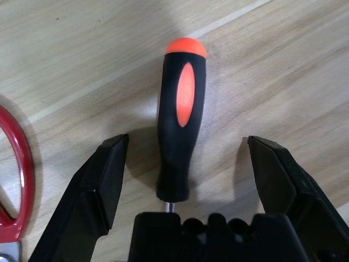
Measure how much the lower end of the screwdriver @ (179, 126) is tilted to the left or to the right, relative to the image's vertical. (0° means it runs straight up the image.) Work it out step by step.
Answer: Ends: lower (172, 212); upper (185, 37)
Result: 4 deg left.
